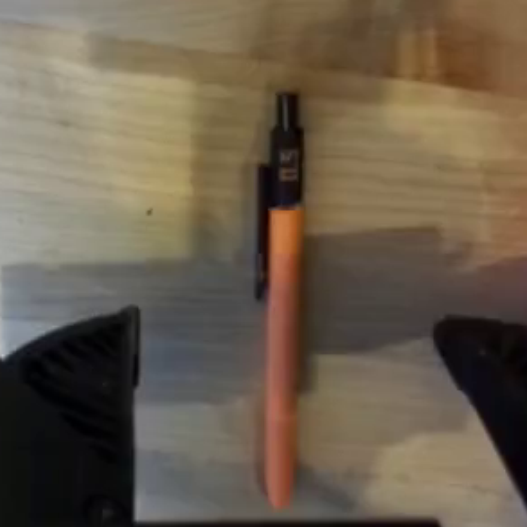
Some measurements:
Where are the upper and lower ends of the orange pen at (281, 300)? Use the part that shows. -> (282, 94) and (280, 508)
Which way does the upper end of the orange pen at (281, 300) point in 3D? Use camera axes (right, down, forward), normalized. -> [-0.01, -0.96, -0.29]
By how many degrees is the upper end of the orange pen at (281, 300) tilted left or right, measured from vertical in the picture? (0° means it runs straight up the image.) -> 0°
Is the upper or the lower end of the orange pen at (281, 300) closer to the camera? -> Upper
